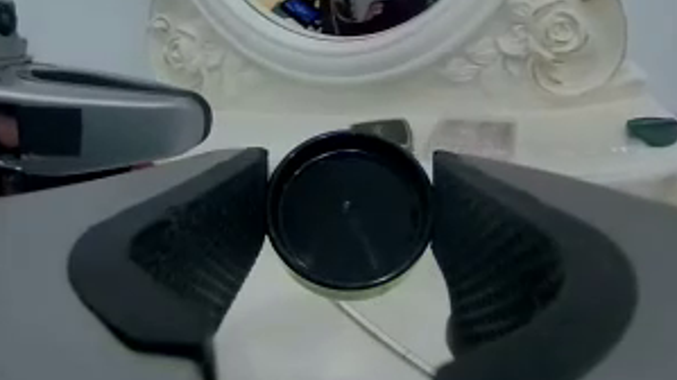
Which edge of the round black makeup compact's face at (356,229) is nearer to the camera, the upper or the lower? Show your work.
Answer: Normal (right, down, forward): (-0.09, 0.12, -0.99)
Result: upper
